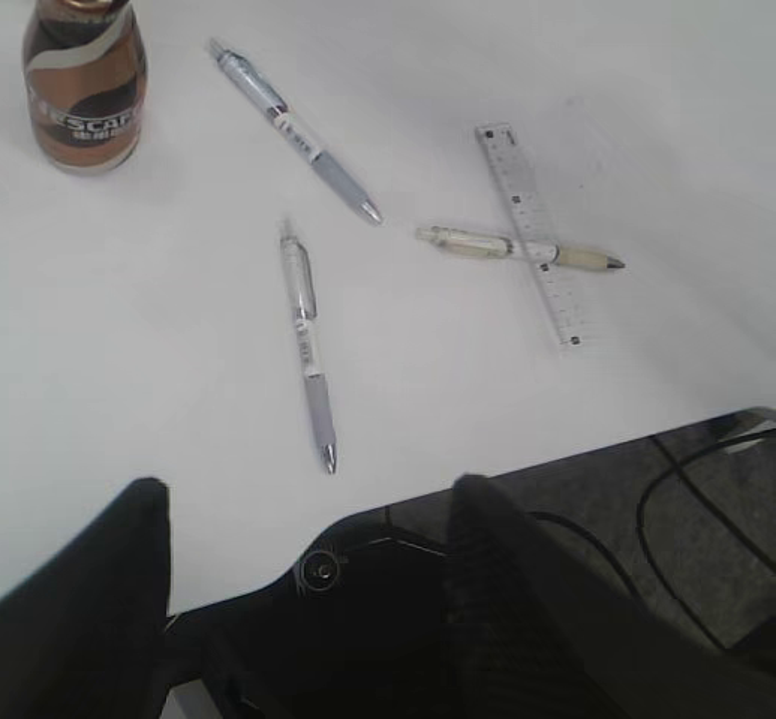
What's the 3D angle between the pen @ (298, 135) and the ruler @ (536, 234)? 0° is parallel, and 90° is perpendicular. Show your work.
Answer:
Ends: lower (379, 223); upper (211, 39)
Axis, upper to lower (right, down, forward): [0.67, 0.73, 0.14]
Other ends: upper (493, 121); lower (579, 346)
Other axis, lower to upper: [-0.31, -0.94, 0.12]
Result: 28 degrees
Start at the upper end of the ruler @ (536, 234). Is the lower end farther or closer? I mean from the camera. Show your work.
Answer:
Ends: lower (579, 346); upper (493, 121)
Axis, upper to lower (right, down, forward): [0.31, 0.94, -0.12]
Result: Closer
